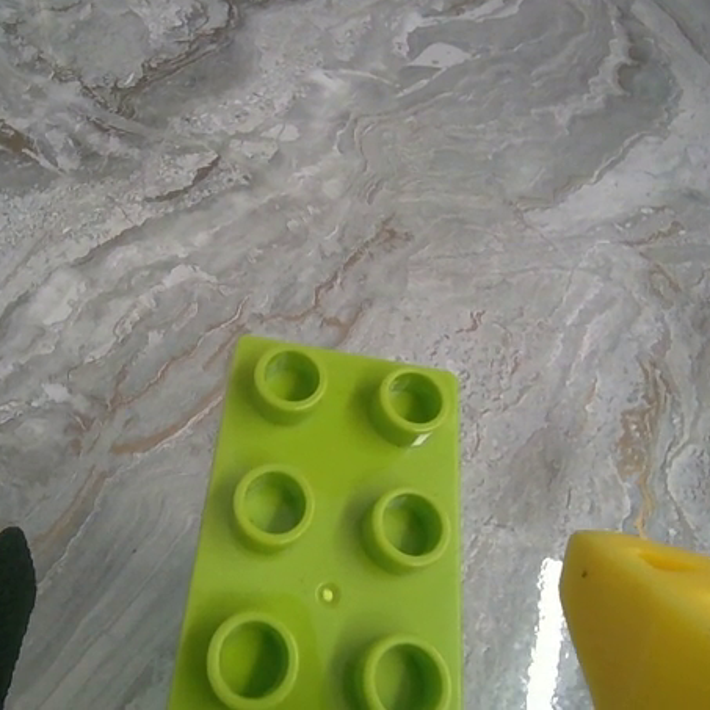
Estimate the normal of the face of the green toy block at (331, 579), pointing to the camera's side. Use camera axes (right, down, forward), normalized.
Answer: [0.20, -0.50, -0.84]
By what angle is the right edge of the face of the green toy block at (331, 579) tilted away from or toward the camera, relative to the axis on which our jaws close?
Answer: Away from the camera by 7°
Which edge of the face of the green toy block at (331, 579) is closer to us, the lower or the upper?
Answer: The lower edge
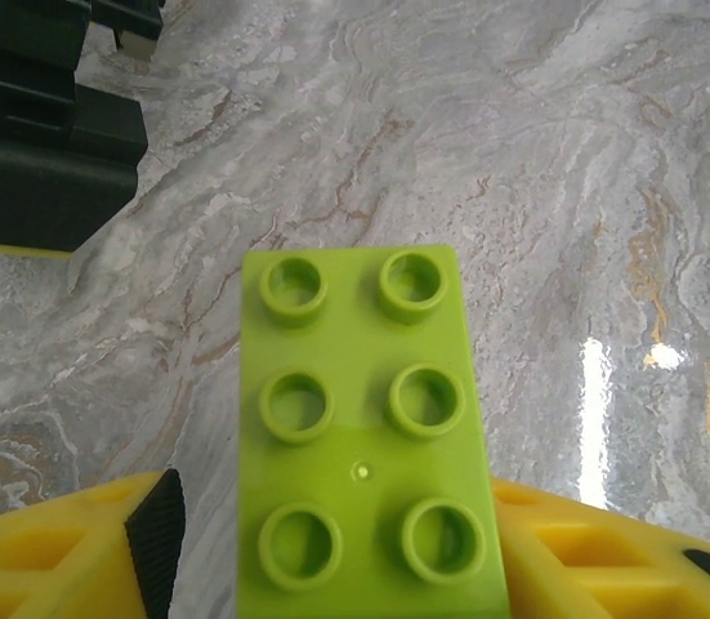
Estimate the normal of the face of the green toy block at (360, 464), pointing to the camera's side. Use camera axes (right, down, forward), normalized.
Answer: [0.07, -0.37, -0.93]
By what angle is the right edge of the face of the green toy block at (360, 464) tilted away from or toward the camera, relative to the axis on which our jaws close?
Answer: 0°
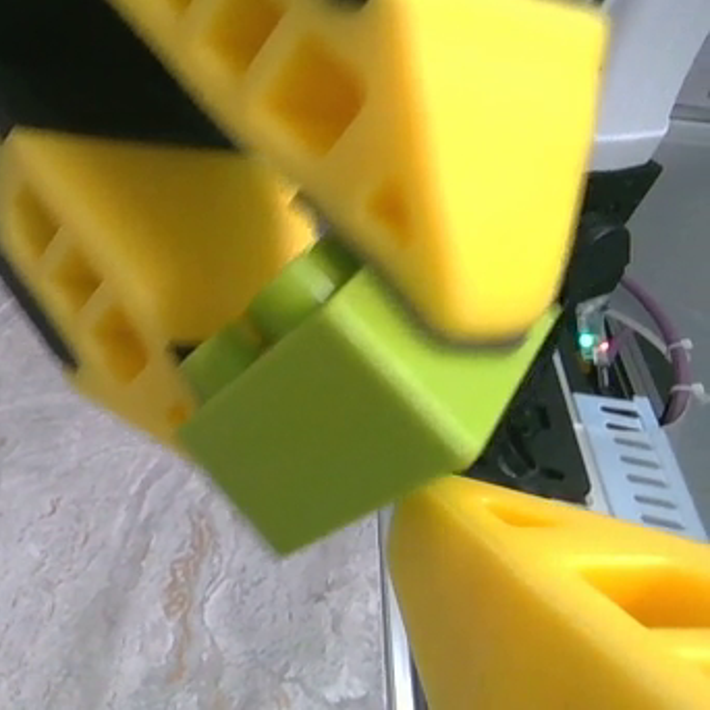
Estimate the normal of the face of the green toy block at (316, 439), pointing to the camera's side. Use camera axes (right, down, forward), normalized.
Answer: [-0.36, 0.51, -0.78]
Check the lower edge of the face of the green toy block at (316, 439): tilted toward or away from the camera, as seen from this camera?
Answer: Away from the camera
